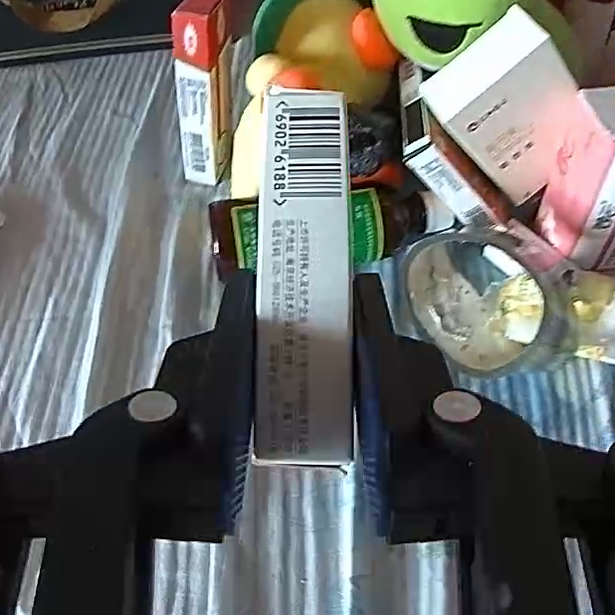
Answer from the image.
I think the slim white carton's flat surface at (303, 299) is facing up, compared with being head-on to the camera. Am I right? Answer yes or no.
yes
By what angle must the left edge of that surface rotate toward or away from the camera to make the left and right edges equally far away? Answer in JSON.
{"turn": "away", "degrees": 2}
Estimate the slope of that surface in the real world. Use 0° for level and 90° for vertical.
21°
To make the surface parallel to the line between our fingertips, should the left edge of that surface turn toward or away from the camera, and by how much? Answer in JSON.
{"turn": "none", "degrees": 0}
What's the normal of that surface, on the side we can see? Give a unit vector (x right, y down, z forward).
x=0.04, y=-0.23, z=-0.97
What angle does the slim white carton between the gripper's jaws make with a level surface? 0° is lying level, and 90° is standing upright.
21°
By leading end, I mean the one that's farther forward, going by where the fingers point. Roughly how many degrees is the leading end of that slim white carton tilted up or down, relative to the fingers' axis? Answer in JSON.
{"direction": "up", "degrees": 45}
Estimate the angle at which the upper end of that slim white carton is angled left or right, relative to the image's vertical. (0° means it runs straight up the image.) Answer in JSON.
{"direction": "right", "degrees": 1}
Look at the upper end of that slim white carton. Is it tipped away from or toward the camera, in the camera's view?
away
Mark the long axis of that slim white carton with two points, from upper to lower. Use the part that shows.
(306, 86) and (302, 470)
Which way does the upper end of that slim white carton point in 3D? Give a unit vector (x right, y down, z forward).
x=0.01, y=-0.97, z=0.23
